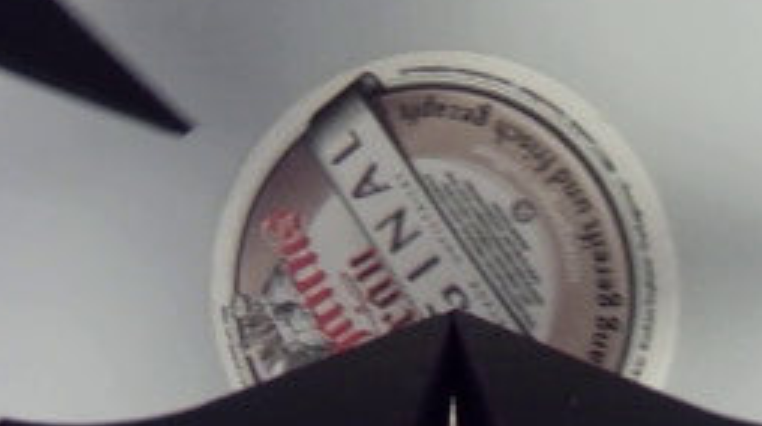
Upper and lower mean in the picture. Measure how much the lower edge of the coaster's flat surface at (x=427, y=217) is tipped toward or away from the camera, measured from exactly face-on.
4 degrees toward the camera
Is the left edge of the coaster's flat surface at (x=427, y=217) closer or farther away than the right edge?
farther away
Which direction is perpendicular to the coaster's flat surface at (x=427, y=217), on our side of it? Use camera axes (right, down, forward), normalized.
x=-0.38, y=-0.07, z=-0.92
